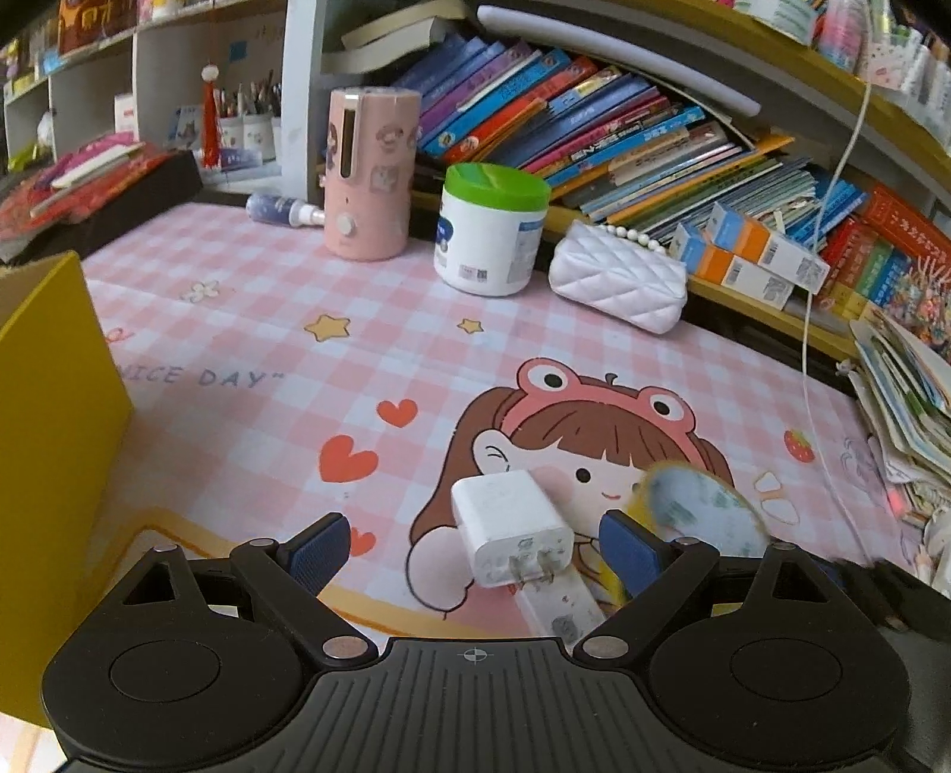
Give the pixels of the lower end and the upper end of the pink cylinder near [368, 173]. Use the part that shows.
[364, 261] and [376, 86]
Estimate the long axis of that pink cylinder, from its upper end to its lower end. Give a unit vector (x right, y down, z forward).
(-0.16, 0.73, 0.67)
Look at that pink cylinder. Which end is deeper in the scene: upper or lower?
the lower end
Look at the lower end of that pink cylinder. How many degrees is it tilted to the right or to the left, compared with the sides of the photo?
4° to the left
